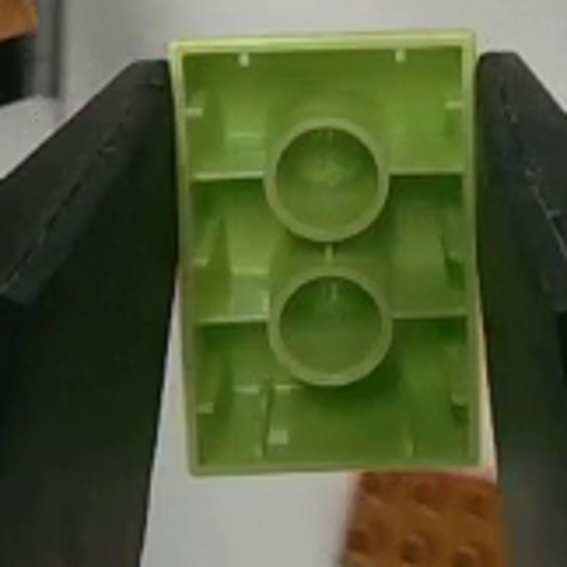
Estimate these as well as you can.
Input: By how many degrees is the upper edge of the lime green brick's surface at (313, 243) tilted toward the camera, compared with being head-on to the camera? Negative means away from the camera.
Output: 15
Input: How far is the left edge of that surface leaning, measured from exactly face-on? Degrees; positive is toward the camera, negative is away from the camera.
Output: 3
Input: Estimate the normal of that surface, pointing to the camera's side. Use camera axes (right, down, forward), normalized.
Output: [0.03, 0.29, -0.96]
